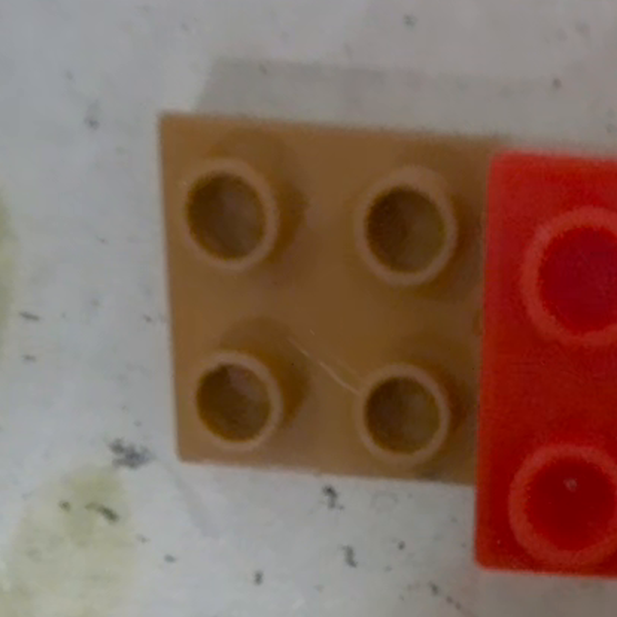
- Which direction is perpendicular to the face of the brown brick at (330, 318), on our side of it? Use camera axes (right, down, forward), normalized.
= [-0.28, 0.13, -0.95]
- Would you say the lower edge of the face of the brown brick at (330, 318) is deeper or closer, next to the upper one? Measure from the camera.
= deeper
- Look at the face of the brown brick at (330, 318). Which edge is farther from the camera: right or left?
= left
